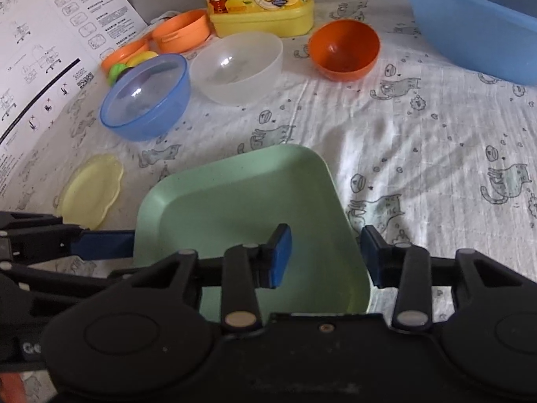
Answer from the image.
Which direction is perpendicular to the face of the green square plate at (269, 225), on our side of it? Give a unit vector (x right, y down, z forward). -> x=-0.27, y=-0.49, z=-0.83
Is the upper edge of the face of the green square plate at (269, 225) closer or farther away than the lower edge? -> Farther away
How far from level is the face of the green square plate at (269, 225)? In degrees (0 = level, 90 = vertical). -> 2 deg
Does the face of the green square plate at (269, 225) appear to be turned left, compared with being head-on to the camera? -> Yep
